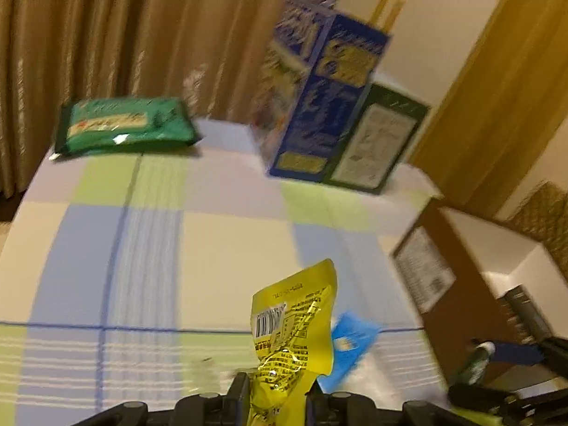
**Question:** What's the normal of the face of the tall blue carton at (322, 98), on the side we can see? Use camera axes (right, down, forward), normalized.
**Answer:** x=0.26, y=0.65, z=-0.71

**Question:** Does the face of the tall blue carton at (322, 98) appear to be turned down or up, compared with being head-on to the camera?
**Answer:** down

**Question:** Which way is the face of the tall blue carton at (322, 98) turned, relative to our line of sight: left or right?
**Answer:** right

